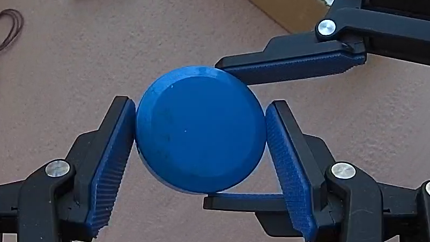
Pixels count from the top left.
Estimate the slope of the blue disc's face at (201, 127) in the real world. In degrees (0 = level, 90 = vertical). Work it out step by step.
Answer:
Normal (right, down, forward): [0.22, -0.24, -0.95]
Up: [0.04, -0.33, -0.94]
Result: 12°
